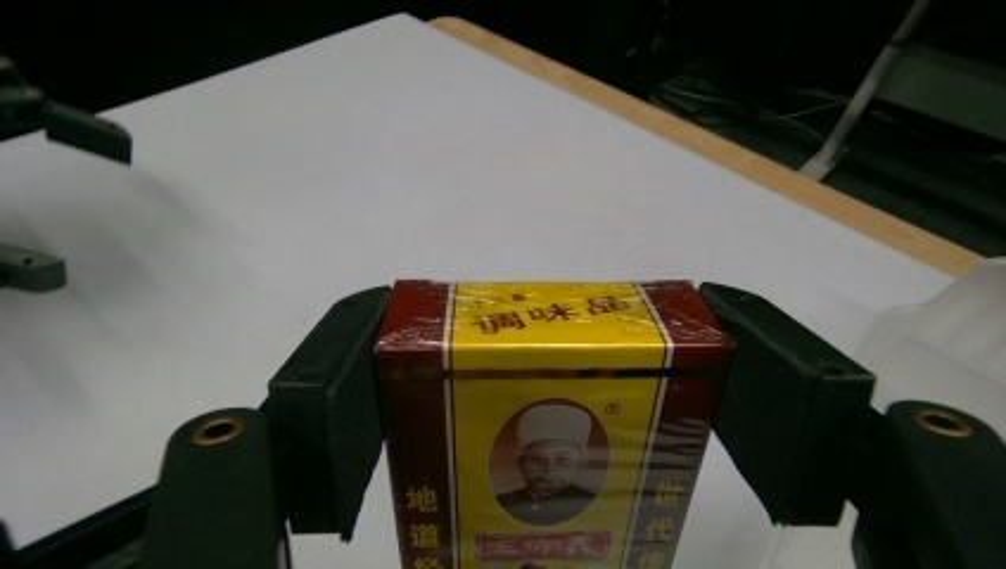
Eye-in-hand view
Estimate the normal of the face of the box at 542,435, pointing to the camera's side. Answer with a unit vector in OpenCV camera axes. [0.04, 0.42, -0.91]
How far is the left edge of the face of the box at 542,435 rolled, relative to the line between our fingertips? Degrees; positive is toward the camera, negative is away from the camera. 2
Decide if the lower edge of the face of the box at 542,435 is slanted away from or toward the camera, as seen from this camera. away from the camera
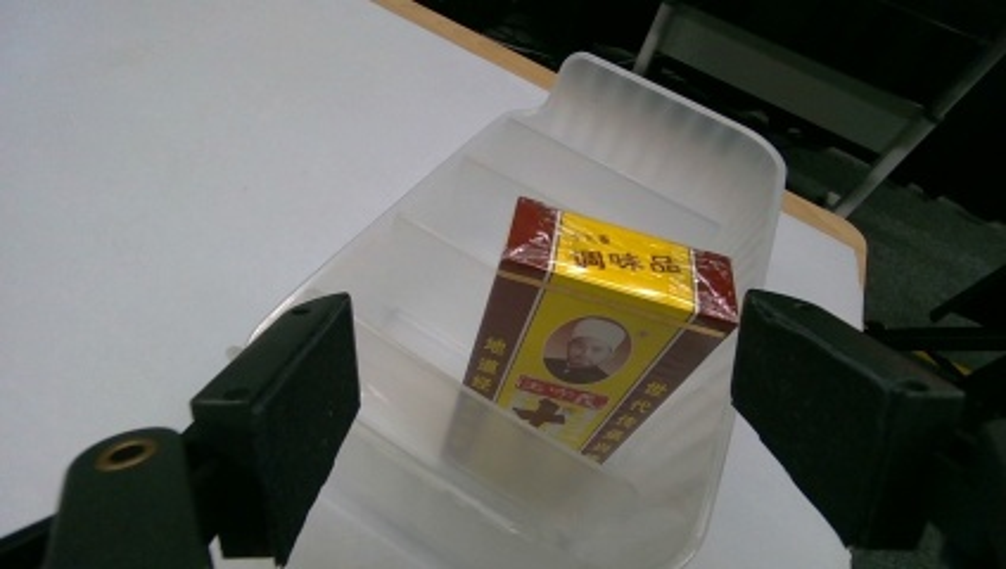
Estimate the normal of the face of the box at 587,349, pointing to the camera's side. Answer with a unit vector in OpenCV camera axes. [-0.17, 0.73, -0.66]
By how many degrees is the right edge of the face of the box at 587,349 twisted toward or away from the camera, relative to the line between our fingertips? 10 degrees toward the camera
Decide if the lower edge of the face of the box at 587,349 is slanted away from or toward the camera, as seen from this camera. away from the camera
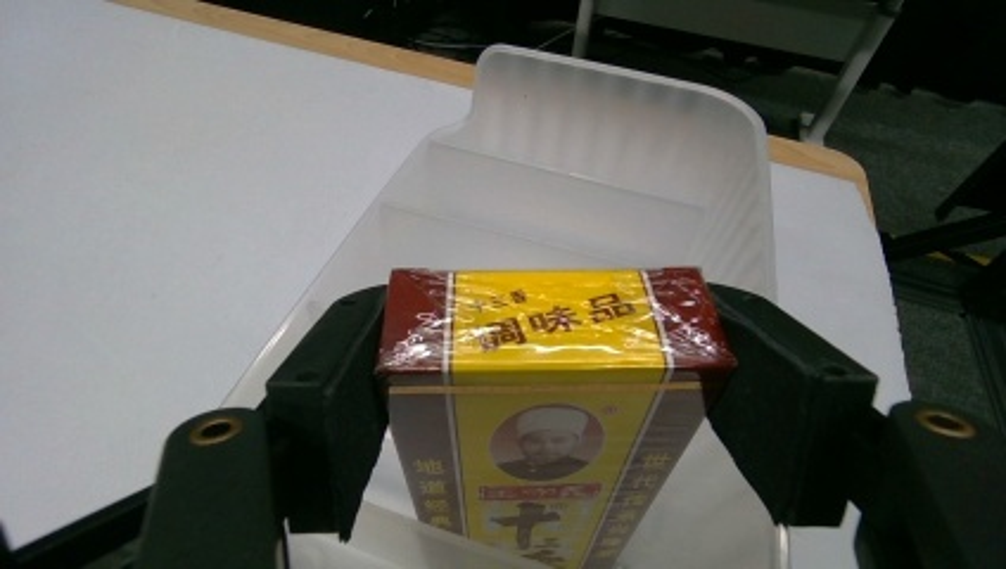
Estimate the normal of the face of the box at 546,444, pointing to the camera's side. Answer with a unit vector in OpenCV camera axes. [0.03, 0.67, -0.75]
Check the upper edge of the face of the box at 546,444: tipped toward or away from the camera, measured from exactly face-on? toward the camera
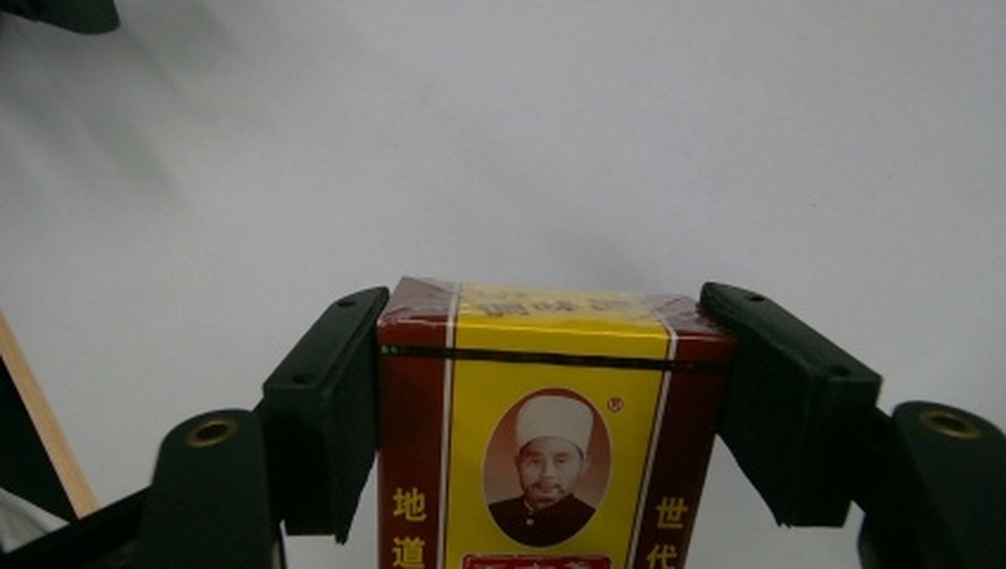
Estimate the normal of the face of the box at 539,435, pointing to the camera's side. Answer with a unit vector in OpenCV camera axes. [0.05, 0.22, -0.97]
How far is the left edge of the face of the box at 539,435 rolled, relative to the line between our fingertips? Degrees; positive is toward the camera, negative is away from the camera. 2
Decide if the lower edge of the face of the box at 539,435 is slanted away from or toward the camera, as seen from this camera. away from the camera
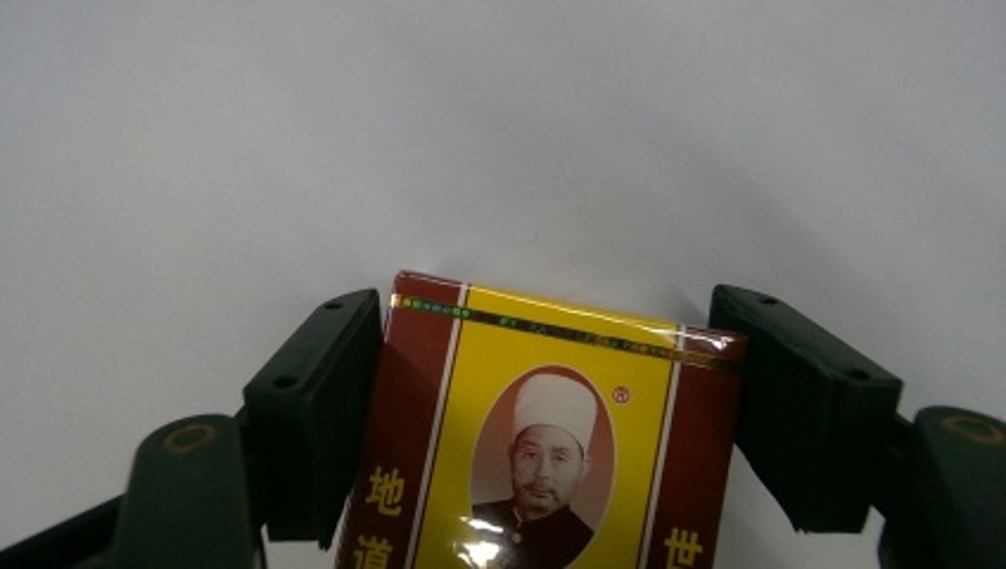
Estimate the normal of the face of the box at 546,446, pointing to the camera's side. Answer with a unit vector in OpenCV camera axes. [-0.02, -0.10, -0.99]
